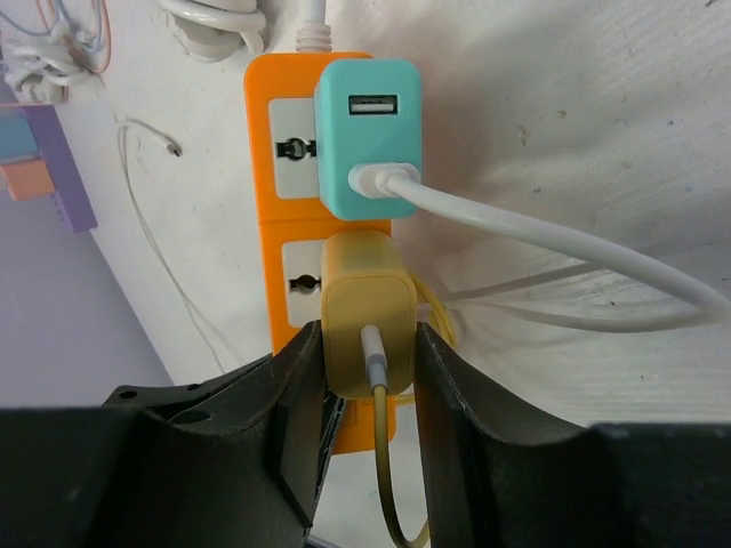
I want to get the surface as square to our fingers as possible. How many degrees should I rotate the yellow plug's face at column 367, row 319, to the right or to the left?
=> Turn it left by 6°
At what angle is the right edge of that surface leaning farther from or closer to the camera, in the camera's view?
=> Farther by 5°
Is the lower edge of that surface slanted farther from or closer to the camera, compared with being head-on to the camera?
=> Farther
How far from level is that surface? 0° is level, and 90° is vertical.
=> 49°
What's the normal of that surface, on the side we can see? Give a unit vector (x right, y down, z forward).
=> x=0.07, y=0.29, z=-0.96
